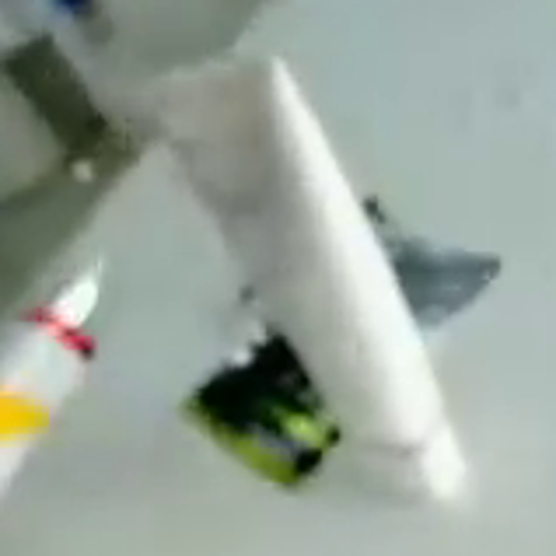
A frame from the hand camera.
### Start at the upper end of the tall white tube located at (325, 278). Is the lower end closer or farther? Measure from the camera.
Farther.

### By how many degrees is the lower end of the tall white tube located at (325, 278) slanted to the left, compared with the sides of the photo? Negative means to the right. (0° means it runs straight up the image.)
-28

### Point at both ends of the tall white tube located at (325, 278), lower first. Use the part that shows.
(434, 507) and (194, 59)

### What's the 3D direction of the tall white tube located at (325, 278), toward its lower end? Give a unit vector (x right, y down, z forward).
[0.46, 0.76, 0.47]

